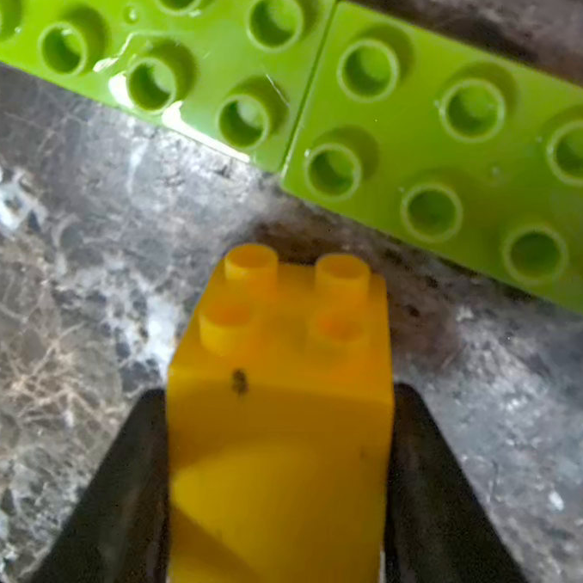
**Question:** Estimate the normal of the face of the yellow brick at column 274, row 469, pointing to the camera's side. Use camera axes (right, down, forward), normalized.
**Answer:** (-0.06, 0.40, -0.91)

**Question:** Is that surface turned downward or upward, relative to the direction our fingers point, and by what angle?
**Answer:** 21° upward

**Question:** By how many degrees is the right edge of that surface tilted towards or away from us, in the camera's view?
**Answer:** 6° towards us

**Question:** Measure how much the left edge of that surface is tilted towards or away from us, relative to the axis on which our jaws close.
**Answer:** 6° away from us

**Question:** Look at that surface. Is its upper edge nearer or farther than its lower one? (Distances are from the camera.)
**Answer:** nearer

